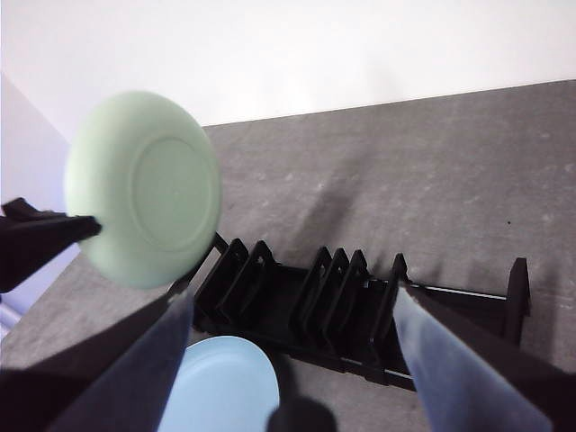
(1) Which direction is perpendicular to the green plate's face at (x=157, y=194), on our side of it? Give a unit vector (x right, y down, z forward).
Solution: [0.82, 0.06, -0.56]
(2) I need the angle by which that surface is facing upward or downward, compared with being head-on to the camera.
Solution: 2 degrees downward
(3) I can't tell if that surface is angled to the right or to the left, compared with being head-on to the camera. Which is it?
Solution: to the right
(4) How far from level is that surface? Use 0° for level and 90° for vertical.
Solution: 88 degrees
